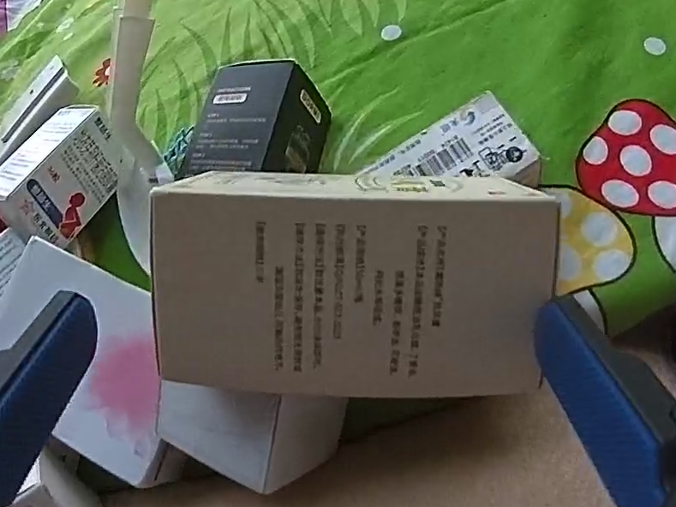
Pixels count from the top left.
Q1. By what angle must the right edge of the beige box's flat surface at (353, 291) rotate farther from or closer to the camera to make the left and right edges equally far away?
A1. turn it 1° farther from the camera

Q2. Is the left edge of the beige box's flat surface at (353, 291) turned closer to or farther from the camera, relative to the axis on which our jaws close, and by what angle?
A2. 5° farther from the camera

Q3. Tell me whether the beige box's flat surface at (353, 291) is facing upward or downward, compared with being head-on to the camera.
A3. downward

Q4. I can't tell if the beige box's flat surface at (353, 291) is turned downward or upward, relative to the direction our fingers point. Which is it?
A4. upward

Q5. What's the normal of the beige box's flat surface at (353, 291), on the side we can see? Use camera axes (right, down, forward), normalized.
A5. [-0.04, 0.20, -0.98]

